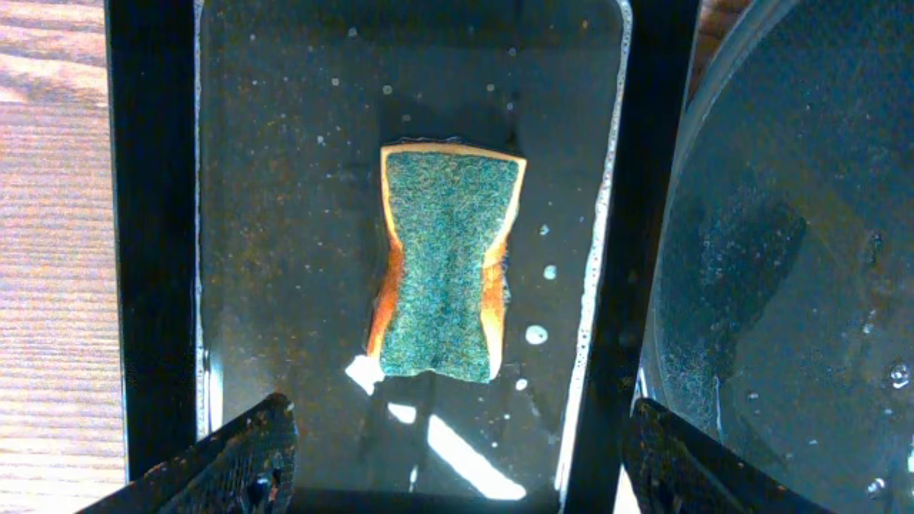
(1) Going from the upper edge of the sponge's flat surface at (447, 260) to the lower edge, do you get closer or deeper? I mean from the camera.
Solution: deeper
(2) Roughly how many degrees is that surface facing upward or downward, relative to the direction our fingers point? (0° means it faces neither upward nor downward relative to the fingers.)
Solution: 15° upward
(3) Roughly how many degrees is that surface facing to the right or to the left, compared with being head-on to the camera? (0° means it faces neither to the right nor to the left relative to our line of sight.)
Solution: 1° to the right
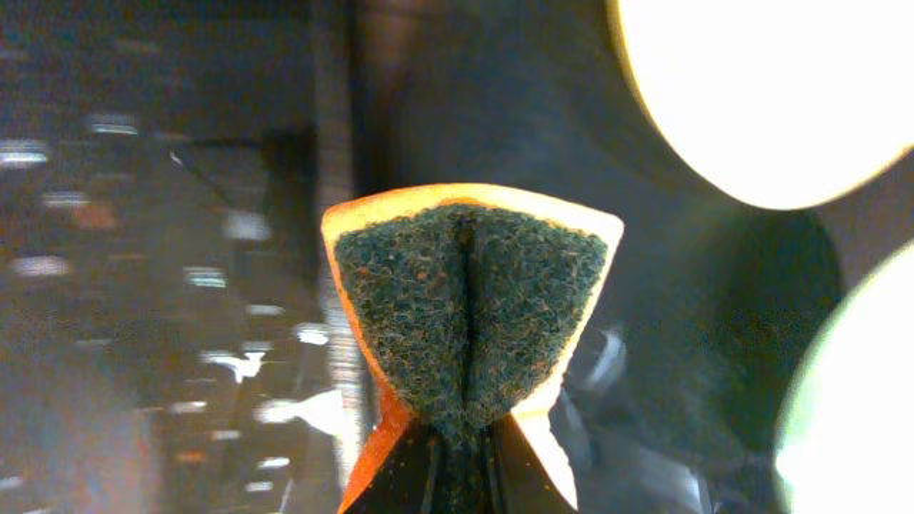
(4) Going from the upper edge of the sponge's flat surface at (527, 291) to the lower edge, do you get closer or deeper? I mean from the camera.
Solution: deeper
